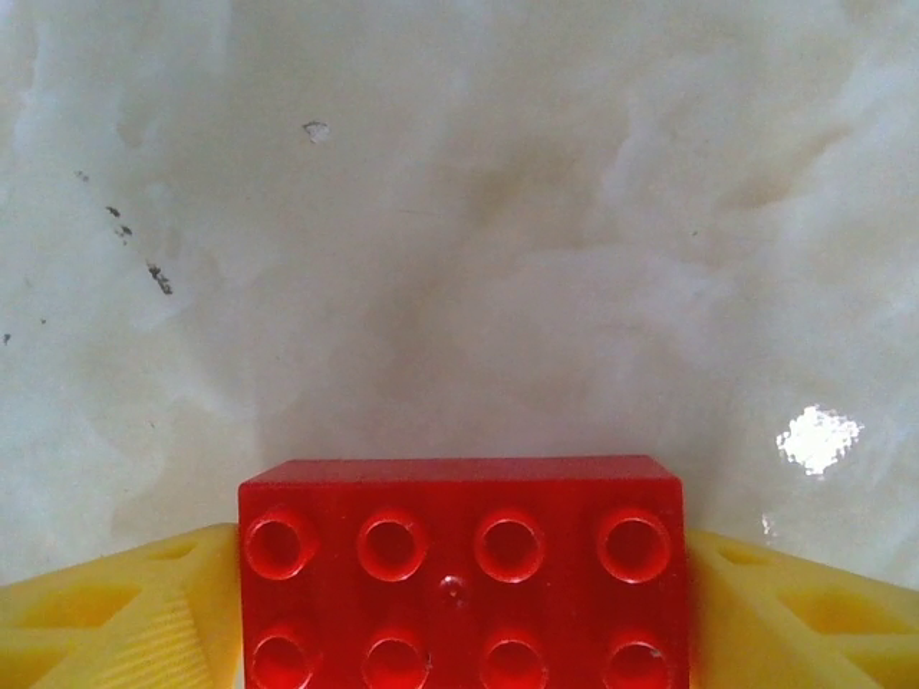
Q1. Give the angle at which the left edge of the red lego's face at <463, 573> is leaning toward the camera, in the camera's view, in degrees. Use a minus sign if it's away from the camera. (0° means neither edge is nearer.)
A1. -4

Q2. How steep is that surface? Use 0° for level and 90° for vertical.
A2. 2 degrees

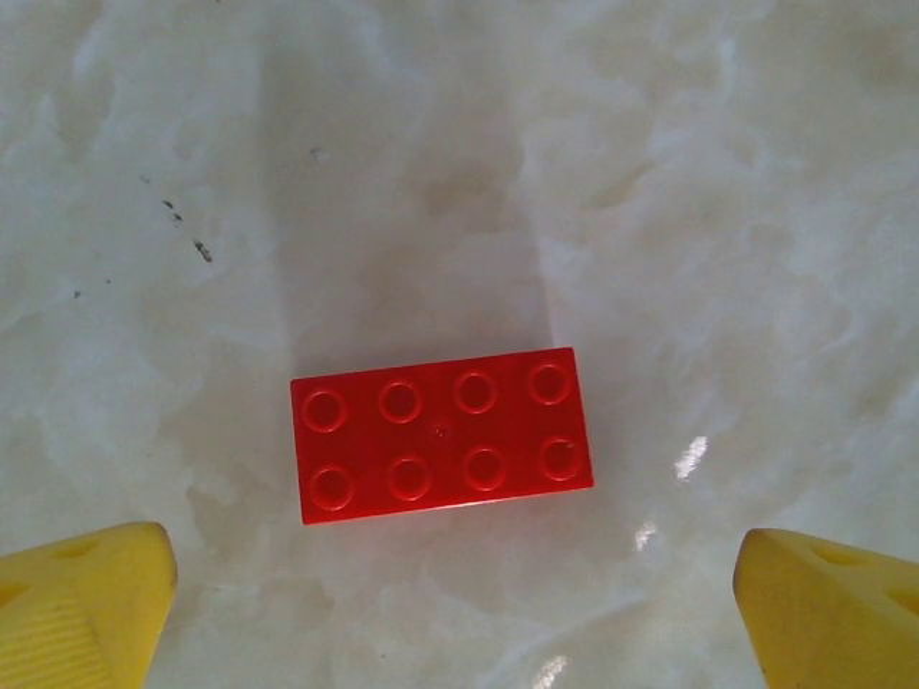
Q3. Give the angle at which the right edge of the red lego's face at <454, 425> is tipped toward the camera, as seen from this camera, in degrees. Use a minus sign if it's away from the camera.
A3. -2

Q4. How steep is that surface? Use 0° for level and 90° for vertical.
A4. 2 degrees

